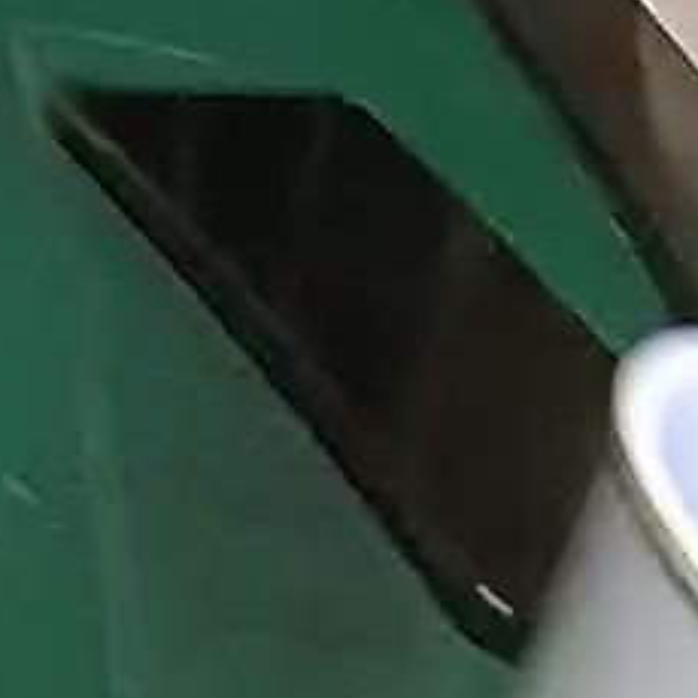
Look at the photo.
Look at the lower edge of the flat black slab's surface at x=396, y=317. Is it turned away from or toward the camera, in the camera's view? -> toward
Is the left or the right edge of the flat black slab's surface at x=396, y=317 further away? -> the right edge
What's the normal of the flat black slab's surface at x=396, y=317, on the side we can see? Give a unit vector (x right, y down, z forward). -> (0.28, -0.82, -0.50)
